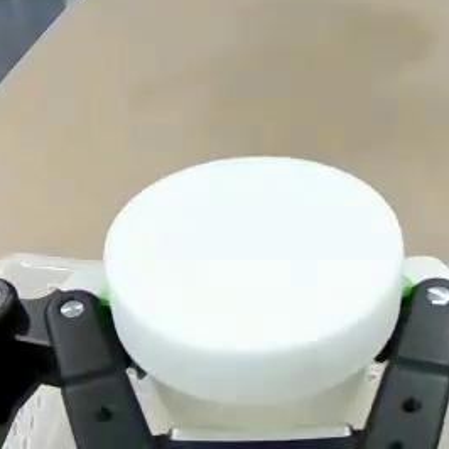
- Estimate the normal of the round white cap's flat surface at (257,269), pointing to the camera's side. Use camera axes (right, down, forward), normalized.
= (-0.06, -0.75, -0.66)
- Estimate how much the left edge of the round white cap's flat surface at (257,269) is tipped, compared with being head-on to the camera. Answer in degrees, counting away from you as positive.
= 2
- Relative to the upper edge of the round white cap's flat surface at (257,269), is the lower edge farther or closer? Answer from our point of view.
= Closer
